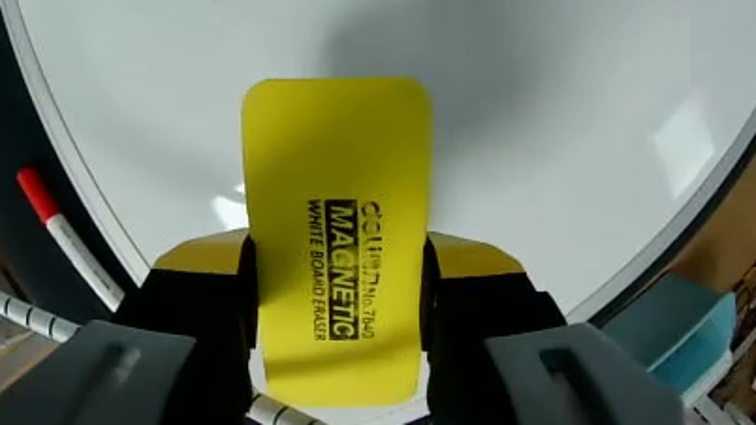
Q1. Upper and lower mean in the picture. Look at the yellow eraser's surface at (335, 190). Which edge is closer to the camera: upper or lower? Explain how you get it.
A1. Normal (right, down, forward): [0.06, 0.34, -0.94]
Result: The upper edge.

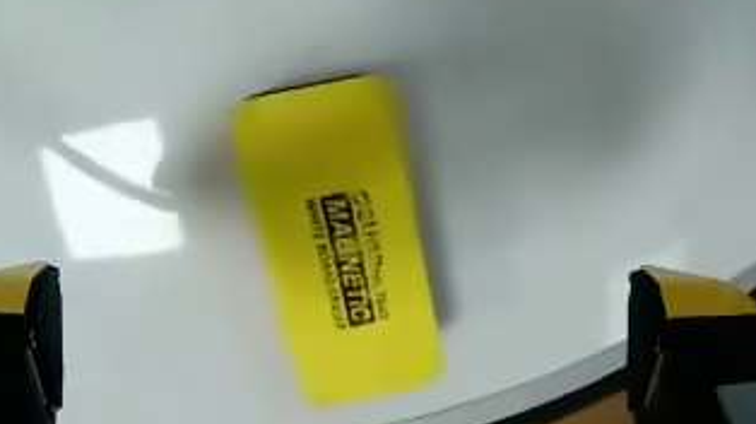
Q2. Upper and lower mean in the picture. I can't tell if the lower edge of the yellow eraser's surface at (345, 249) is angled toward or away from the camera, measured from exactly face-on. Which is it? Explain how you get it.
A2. Normal (right, down, forward): [0.15, 0.25, -0.95]
Result: Away from the camera.

